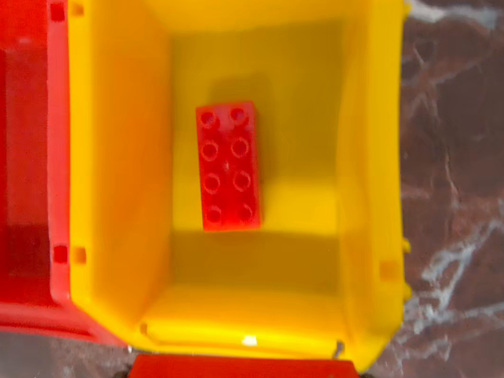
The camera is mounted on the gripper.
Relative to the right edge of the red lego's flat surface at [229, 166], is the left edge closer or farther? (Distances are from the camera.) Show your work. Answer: Normal (right, down, forward): [-0.12, -0.05, -0.99]
Result: Farther
